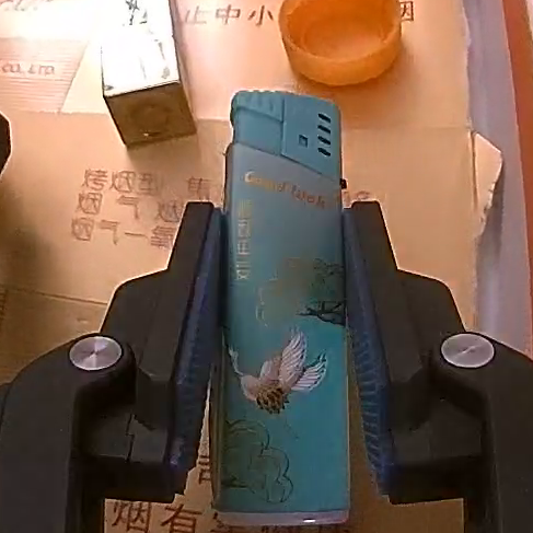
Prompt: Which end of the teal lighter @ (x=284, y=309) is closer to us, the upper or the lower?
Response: Lower.

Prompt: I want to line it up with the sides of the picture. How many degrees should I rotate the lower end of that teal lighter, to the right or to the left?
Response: Turn it left by 1°.

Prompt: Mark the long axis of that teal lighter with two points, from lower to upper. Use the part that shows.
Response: (x=288, y=525) and (x=280, y=90)

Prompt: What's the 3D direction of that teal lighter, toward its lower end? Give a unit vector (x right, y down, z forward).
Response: [0.01, 0.97, -0.26]

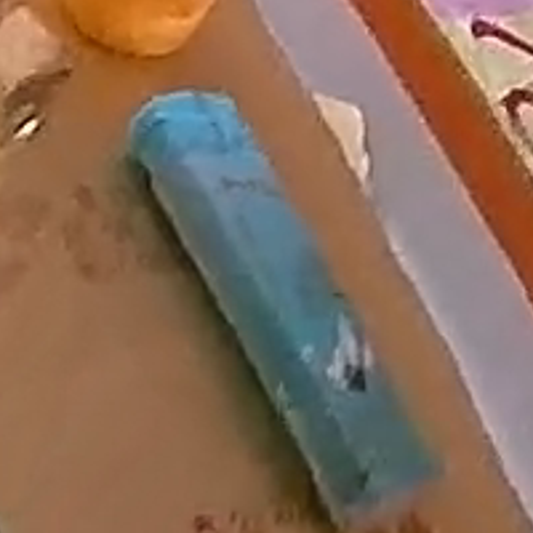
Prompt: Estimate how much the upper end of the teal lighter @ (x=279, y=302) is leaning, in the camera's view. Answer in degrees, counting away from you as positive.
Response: 17

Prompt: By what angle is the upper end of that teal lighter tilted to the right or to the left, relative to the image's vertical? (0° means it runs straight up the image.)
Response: Left by 29°.

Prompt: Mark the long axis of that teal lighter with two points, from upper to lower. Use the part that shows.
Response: (x=161, y=93) and (x=390, y=514)

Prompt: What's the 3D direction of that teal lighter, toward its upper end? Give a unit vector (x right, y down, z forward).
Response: [-0.48, -0.82, 0.31]

